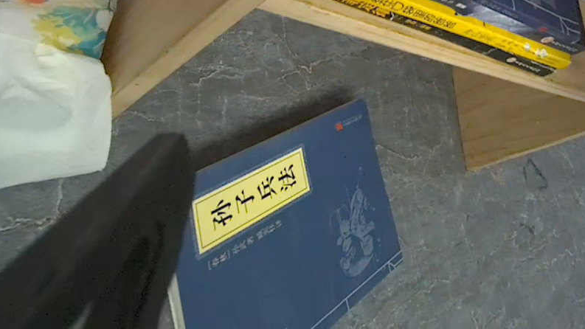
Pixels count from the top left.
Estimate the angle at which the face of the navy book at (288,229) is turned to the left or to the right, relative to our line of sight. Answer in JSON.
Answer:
{"direction": "right", "degrees": 33}
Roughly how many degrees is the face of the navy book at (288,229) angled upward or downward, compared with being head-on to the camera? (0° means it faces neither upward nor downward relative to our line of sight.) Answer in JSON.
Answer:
{"direction": "up", "degrees": 1}
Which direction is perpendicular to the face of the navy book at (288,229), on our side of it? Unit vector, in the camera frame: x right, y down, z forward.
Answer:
(0.55, -0.09, -0.83)
